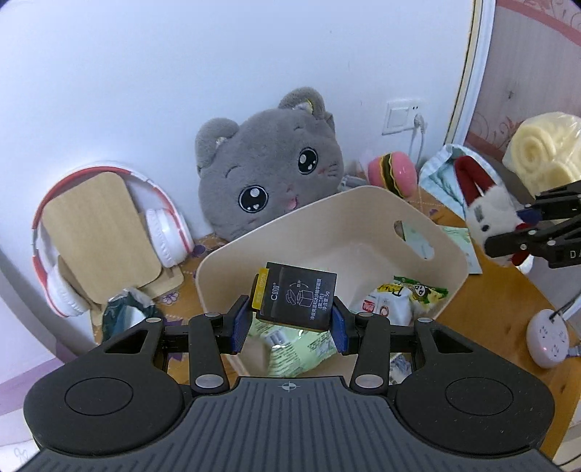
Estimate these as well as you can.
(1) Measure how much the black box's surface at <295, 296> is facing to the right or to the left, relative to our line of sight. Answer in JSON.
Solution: {"direction": "none", "degrees": 0}
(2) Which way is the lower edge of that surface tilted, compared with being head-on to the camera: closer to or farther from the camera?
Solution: closer
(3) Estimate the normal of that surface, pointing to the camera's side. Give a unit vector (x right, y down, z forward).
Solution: x=-0.02, y=-0.36, z=-0.93
